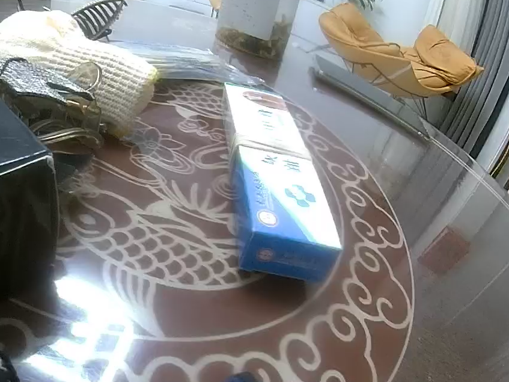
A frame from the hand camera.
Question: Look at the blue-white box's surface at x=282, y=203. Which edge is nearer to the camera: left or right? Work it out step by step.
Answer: Normal (right, down, forward): (0.31, -0.75, -0.58)
Result: the left edge

